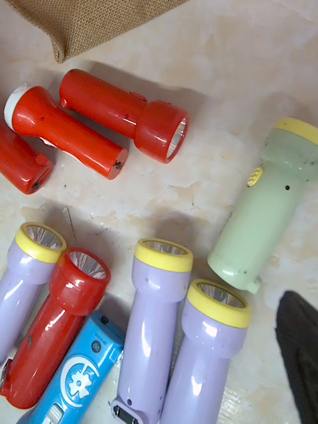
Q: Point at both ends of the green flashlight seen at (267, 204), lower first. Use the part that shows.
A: (223, 279) and (313, 126)
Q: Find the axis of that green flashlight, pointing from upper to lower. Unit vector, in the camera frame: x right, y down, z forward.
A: [-0.52, 0.83, 0.20]
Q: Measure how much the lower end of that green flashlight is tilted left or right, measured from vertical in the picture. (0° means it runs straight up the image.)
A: 30° left
